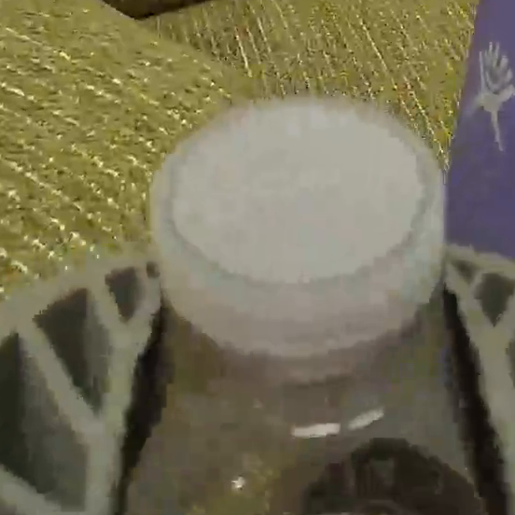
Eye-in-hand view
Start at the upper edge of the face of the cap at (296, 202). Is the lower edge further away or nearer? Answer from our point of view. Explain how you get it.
Normal (right, down, forward): (-0.04, -0.59, -0.81)
Result: Nearer
